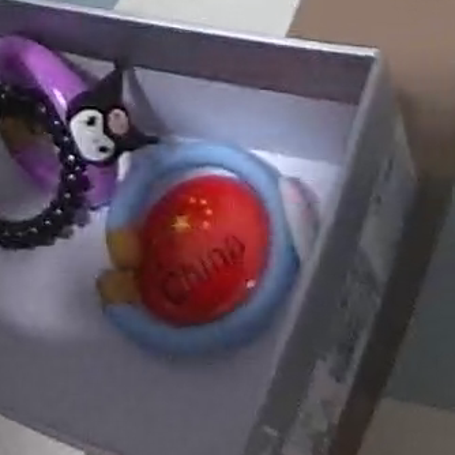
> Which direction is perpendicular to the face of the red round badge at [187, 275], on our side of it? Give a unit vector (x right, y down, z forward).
x=-0.43, y=-0.37, z=-0.83
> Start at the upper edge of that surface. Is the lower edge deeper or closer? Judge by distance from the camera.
Closer
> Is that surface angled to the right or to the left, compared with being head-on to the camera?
Left
